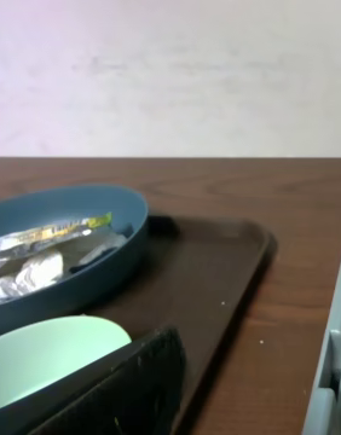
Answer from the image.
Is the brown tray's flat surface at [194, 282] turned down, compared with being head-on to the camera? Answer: No
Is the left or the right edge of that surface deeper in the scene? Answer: Left
